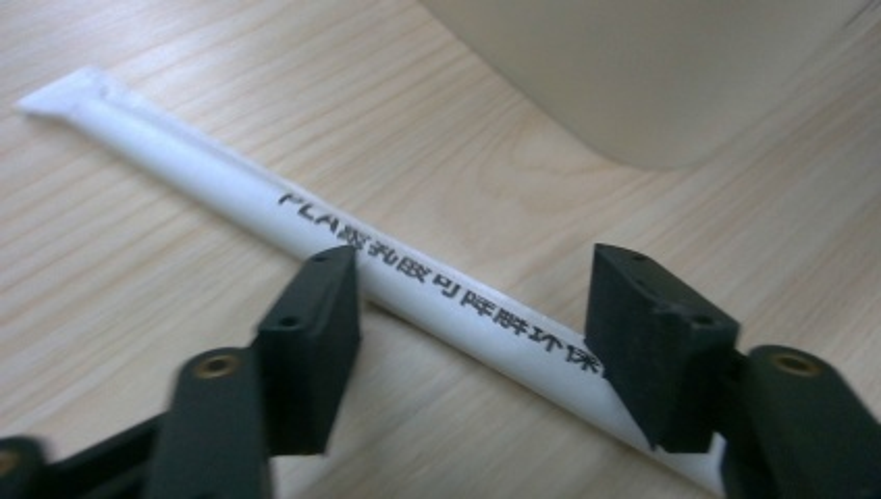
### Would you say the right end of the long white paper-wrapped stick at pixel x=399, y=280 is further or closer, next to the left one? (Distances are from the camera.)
Closer.

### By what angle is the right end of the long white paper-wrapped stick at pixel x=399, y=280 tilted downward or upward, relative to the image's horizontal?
Down by 30°.

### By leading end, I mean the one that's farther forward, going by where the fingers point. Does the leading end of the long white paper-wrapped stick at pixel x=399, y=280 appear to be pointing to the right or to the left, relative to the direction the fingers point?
Left.

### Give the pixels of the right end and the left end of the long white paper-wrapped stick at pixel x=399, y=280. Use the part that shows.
x=728, y=472 and x=42, y=70

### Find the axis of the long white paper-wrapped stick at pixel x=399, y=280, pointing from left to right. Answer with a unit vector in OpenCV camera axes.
[0.86, 0.48, -0.19]

